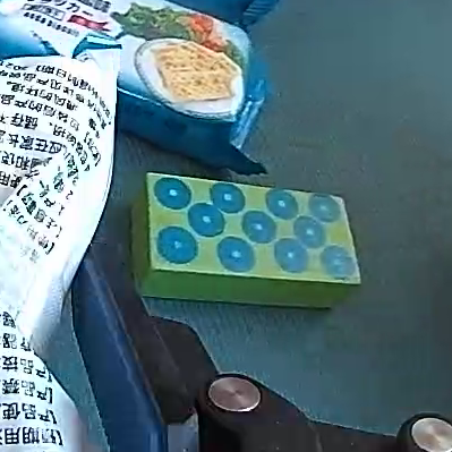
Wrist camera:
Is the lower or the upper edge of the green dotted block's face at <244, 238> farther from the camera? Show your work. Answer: Normal (right, down, forward): (0.37, -0.52, -0.77)
Result: The upper edge
